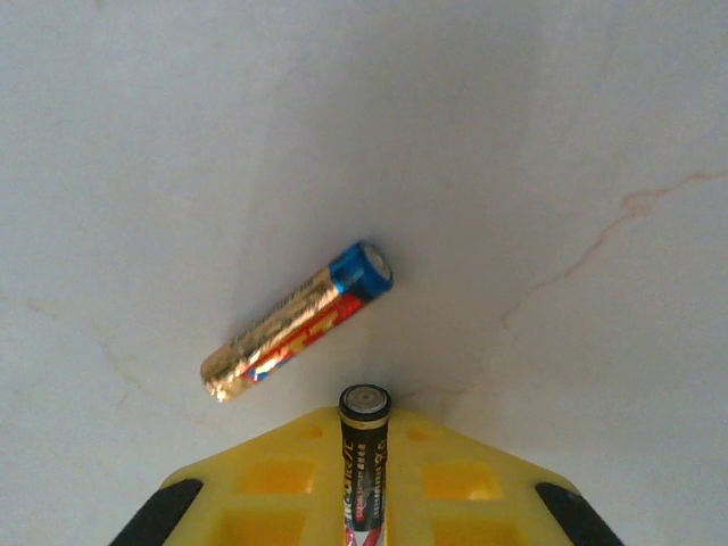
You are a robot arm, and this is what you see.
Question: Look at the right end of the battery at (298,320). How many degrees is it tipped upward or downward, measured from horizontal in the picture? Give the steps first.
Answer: Ends: right (383,257); left (206,388)
Result: Upward by 37°.

